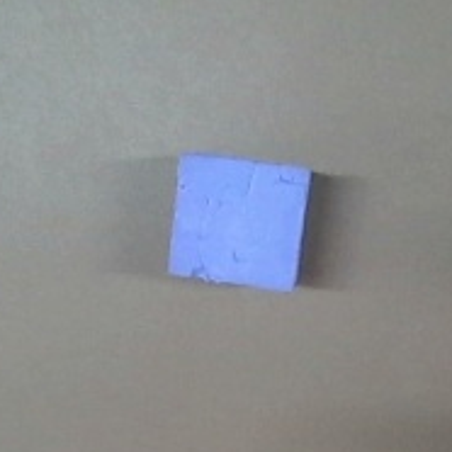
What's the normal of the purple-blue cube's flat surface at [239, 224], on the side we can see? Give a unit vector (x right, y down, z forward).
(-0.09, 0.08, -0.99)
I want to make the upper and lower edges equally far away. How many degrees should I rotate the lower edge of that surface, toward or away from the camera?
Turn it toward the camera by 5 degrees
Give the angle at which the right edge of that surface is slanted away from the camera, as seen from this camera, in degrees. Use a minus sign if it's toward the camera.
-5
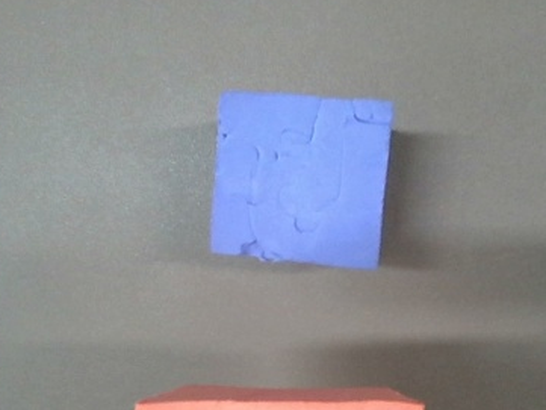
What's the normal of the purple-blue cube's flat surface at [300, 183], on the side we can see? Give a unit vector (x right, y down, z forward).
(-0.14, 0.00, -0.99)
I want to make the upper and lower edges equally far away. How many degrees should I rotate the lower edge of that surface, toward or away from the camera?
Turn it away from the camera by 2 degrees
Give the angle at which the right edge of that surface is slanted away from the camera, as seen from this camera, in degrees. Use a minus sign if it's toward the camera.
-6
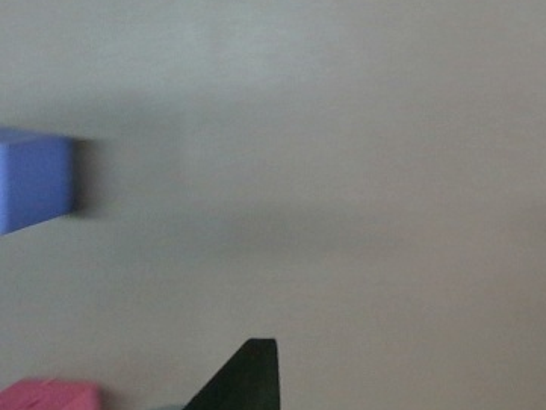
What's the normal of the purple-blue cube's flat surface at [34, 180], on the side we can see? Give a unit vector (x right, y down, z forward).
(0.93, 0.11, -0.34)
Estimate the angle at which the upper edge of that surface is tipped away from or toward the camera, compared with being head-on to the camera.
Toward by 10 degrees
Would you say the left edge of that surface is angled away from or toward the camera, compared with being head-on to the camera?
Toward
